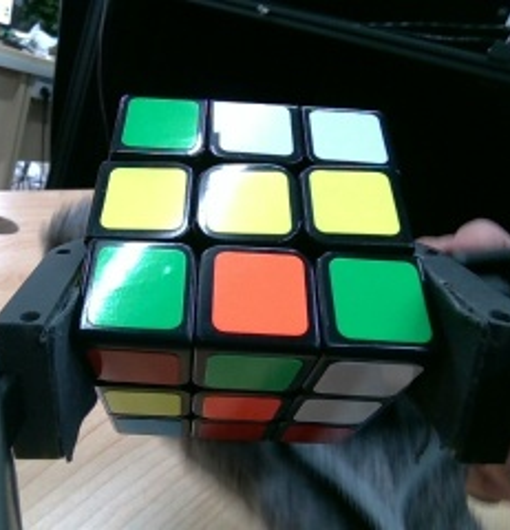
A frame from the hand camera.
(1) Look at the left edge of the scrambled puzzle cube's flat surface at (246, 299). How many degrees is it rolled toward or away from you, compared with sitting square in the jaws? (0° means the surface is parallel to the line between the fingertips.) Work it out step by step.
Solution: Normal (right, down, forward): x=0.10, y=-0.51, z=-0.85
Line between the fingertips: x=0.99, y=0.00, z=0.13
Result: 0°.
